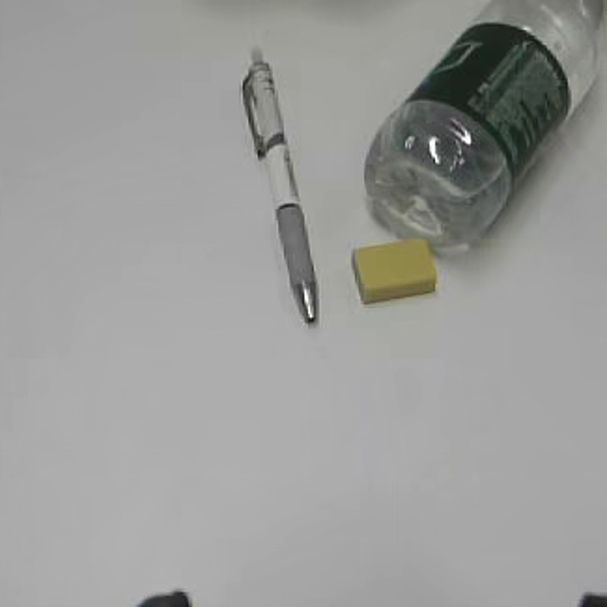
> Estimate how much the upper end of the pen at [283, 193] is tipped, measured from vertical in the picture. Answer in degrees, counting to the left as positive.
14
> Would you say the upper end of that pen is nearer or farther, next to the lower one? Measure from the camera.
farther
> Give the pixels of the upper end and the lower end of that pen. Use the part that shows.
[248, 50] and [314, 324]
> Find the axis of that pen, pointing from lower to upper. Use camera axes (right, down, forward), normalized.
x=-0.19, y=-0.82, z=0.53
